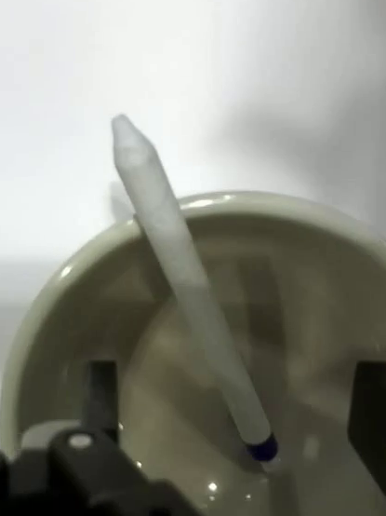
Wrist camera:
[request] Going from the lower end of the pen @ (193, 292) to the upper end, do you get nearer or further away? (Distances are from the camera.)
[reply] nearer
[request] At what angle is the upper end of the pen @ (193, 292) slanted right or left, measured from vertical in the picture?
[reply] left by 24°
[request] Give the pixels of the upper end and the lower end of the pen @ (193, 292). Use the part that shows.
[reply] (116, 116) and (270, 469)
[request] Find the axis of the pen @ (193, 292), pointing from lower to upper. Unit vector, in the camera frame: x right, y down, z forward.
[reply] x=-0.32, y=-0.75, z=-0.58
